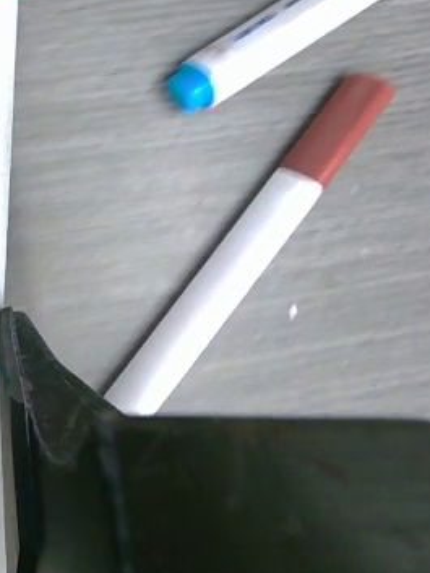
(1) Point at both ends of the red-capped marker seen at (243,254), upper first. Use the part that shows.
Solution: (377,75) and (123,412)
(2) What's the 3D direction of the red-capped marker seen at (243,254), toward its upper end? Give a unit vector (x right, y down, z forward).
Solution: [0.58, -0.81, 0.06]
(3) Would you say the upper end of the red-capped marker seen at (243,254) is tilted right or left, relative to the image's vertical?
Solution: right
